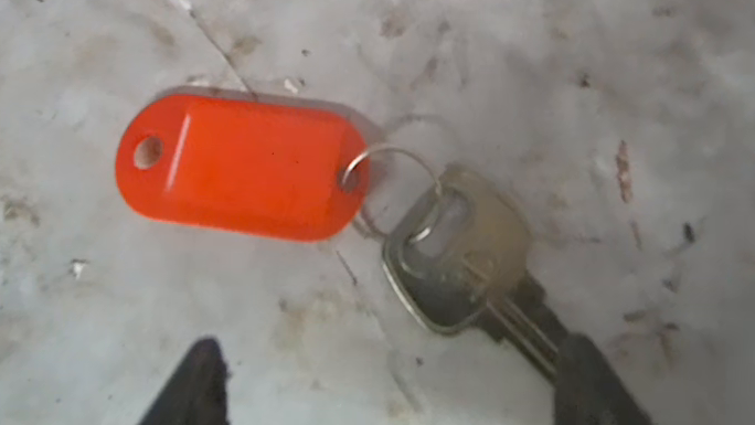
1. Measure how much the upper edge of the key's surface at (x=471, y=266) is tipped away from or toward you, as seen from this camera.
11° toward
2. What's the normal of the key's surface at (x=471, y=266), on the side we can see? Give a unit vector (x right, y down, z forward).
(-0.21, 0.13, -0.97)
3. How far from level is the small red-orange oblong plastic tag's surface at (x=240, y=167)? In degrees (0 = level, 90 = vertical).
14°
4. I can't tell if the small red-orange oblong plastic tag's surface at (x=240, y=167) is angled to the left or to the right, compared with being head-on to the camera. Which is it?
left
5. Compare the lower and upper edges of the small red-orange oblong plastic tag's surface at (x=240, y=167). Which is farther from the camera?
upper
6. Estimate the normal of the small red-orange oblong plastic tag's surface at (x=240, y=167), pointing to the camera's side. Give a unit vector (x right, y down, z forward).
(-0.27, -0.11, -0.96)
